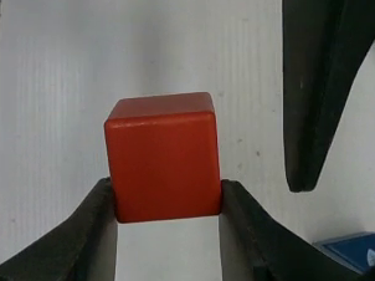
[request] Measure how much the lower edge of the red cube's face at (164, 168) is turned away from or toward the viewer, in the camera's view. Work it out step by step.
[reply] Normal (right, down, forward): (0.01, 0.29, -0.96)
Result: away by 20°
